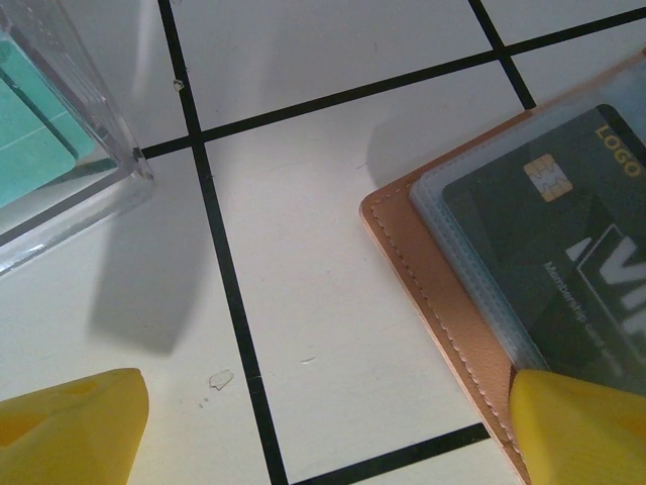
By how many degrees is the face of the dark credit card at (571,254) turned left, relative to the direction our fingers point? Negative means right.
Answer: 3
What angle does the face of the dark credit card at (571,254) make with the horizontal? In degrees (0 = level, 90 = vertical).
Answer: 1 degree
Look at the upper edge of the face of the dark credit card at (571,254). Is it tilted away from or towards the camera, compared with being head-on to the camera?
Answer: away
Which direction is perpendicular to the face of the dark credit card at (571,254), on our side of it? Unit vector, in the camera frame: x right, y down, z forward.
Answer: x=-0.04, y=-0.30, z=-0.95
